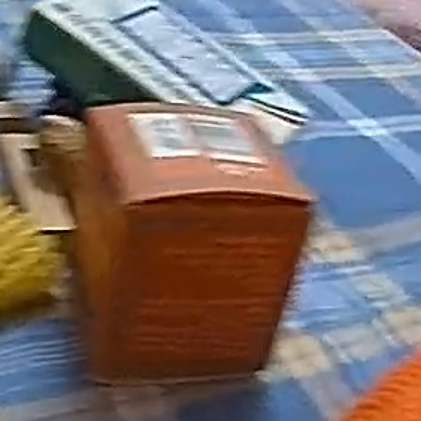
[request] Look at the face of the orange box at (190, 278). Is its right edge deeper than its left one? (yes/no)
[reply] yes
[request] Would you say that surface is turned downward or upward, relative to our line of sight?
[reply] down
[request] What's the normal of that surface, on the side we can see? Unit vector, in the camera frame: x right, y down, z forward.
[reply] [0.29, 0.51, -0.81]
